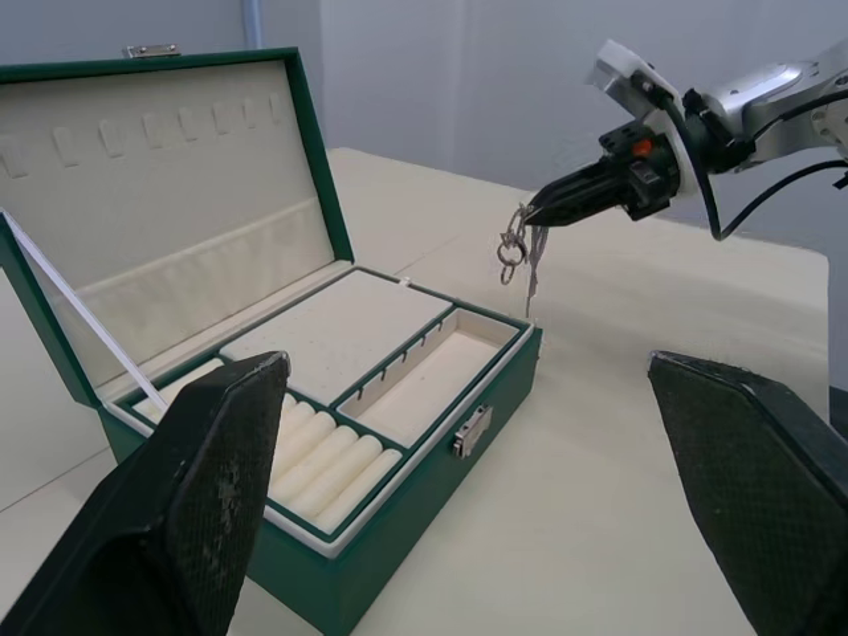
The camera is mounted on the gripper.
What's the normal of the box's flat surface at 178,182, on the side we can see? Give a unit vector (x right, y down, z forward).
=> [0.82, 0.13, -0.55]
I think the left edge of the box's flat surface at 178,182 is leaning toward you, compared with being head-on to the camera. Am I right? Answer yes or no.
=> yes
